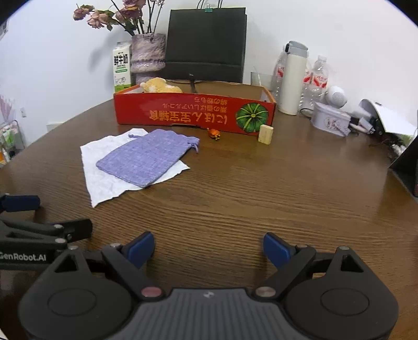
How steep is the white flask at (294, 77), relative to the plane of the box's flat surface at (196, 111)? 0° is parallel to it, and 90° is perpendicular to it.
2 degrees.

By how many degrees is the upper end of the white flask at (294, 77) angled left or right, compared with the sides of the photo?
Right by 10 degrees.

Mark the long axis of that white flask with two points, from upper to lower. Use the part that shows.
(299, 42) and (286, 113)

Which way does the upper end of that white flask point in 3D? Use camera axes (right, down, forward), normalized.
[0.06, -0.83, -0.55]

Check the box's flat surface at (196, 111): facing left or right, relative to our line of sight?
Left.

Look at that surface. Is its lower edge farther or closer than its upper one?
Farther.

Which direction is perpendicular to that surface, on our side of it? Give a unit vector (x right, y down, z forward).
[-0.17, 0.57, -0.81]

